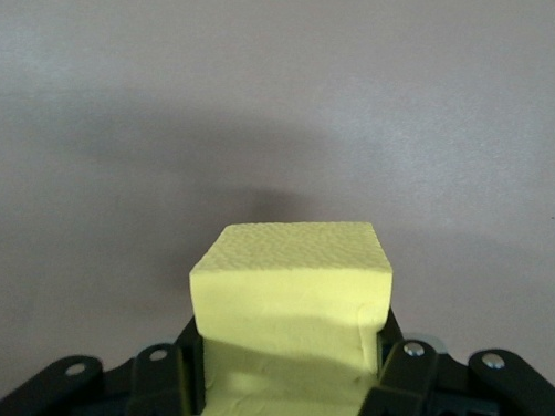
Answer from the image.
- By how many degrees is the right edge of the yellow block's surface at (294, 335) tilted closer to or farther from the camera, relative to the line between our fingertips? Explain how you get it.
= Normal (right, down, forward): [-0.11, 0.20, -0.97]
Line between the fingertips: [0.99, -0.01, -0.10]
Result: 0 deg
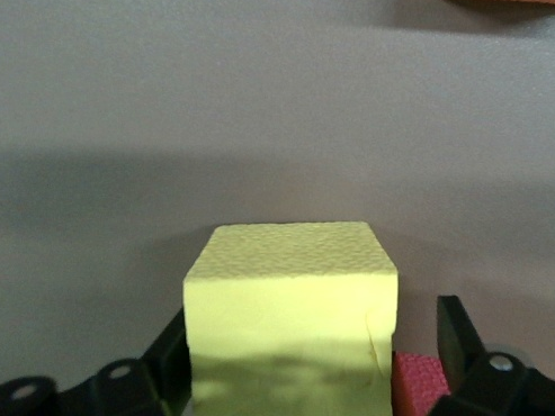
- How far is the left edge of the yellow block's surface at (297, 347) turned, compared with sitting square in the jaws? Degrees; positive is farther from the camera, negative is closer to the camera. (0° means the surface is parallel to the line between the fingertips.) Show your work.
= Normal (right, down, forward): [-0.10, 0.30, -0.95]
Line between the fingertips: [0.99, 0.00, -0.16]
Result: -3
